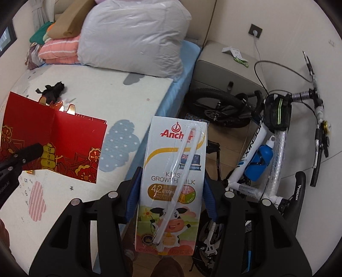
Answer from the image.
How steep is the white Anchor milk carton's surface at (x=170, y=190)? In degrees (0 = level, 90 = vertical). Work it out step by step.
Normal (right, down, forward): [0.07, -0.31, -0.95]
Up: [0.08, -0.44, -0.89]
Result: 8 deg
